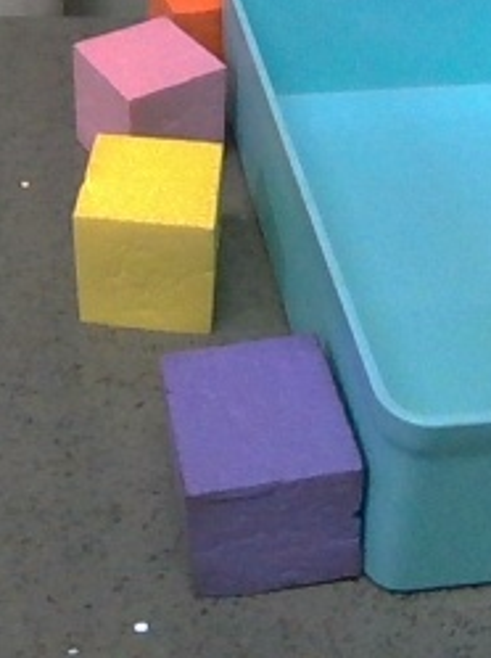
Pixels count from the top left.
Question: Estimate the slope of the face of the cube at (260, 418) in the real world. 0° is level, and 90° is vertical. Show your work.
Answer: Normal (right, down, forward): x=0.04, y=-0.68, z=-0.73
Up: x=0.06, y=-0.70, z=-0.72
Result: 2°

